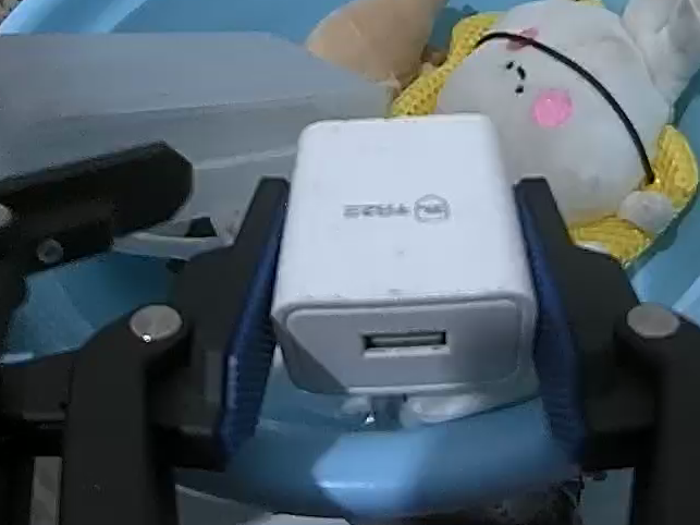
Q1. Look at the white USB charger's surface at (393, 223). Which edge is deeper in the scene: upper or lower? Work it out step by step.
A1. Normal (right, down, forward): [-0.10, -0.62, -0.78]
Result: The upper edge

